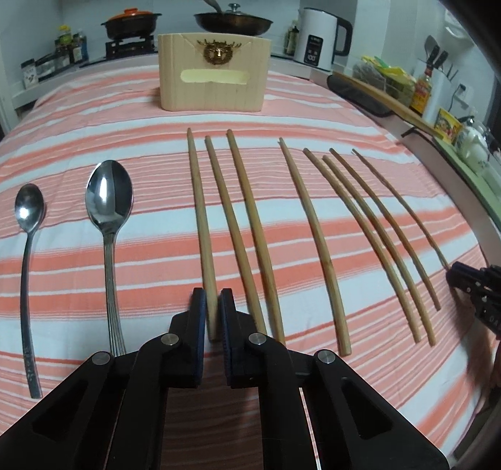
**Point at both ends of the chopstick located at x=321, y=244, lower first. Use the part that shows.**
x=345, y=356 and x=279, y=138

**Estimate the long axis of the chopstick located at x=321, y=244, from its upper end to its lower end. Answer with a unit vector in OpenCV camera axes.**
(0.09, 0.79, -0.60)

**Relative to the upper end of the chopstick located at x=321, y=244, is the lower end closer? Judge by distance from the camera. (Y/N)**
Y

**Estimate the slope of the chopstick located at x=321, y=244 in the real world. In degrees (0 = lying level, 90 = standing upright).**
0 degrees

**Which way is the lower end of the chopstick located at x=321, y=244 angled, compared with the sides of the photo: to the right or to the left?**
right

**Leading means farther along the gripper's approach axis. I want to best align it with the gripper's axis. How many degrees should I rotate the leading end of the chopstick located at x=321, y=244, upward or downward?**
turn it down by 38 degrees

